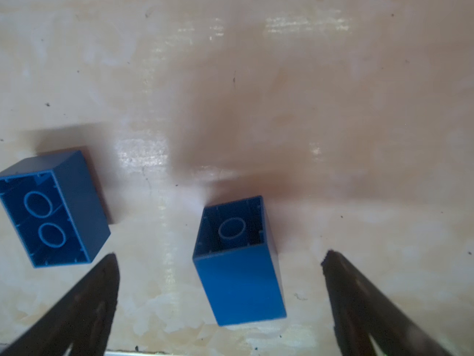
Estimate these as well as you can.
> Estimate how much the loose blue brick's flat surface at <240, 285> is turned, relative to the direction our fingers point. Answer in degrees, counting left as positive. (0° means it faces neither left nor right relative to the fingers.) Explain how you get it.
Normal (right, down, forward): [-0.01, 0.49, -0.87]
Fingers: [-0.06, -0.61, 0.79]
Result: 4
